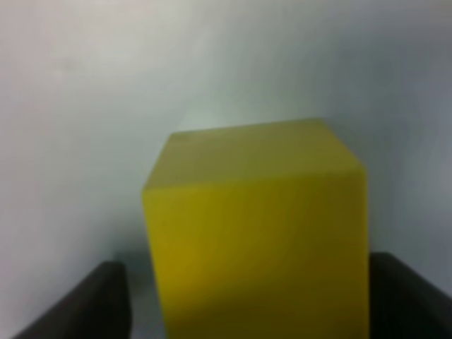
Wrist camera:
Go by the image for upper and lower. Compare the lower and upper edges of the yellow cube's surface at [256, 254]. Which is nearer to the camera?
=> Upper
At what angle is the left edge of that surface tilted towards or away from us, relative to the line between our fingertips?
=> 0°
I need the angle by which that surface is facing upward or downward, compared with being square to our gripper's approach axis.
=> Up by 6°
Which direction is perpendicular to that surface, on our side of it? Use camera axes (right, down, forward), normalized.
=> x=0.03, y=0.29, z=-0.96
